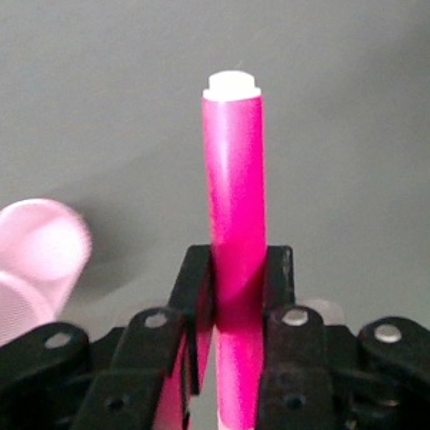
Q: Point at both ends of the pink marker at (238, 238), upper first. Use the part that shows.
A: (233, 71) and (243, 429)
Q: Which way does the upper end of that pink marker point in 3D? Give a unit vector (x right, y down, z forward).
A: [-0.05, -0.91, -0.42]
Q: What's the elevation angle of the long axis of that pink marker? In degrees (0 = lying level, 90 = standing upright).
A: 8°.
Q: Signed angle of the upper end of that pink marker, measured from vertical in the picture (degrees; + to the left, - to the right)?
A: 2
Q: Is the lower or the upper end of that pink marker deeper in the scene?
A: The lower end.
